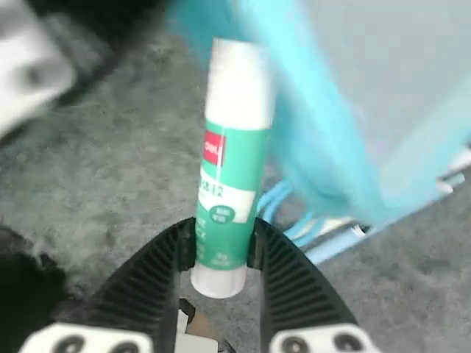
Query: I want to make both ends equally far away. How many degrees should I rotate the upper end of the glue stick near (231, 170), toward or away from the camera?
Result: Turn it 16 degrees away from the camera.
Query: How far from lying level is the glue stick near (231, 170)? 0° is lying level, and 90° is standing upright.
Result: 5 degrees.
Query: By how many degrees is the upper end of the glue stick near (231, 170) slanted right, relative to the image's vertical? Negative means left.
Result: 7
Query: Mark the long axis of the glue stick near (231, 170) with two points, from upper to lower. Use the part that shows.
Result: (246, 40) and (216, 298)
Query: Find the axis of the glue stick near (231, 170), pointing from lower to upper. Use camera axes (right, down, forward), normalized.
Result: x=0.12, y=-0.96, z=-0.25
